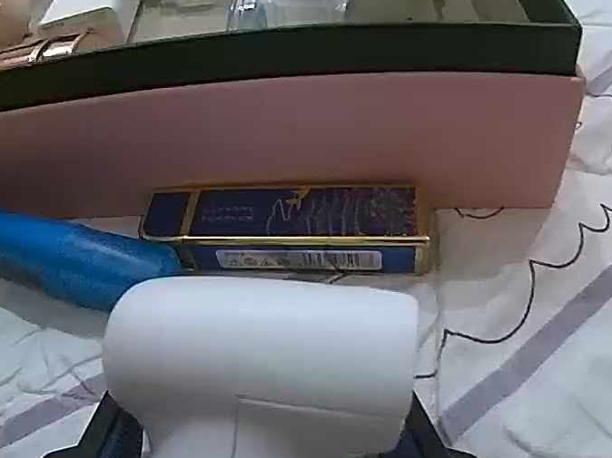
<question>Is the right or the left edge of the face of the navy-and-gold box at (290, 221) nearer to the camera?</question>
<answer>Right.</answer>
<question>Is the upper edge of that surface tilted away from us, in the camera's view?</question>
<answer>Yes.</answer>
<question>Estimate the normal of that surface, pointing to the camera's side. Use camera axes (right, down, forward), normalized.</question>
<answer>(-0.11, -0.59, -0.80)</answer>
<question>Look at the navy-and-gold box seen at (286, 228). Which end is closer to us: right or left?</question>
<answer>Right.</answer>
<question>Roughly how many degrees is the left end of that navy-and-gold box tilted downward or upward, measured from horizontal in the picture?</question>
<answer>Up by 1 degree.</answer>
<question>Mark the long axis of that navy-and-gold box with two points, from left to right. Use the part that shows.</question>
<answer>(141, 226) and (432, 232)</answer>
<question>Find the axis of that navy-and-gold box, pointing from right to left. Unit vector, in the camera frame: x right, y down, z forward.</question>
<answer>(-0.99, -0.02, 0.12)</answer>
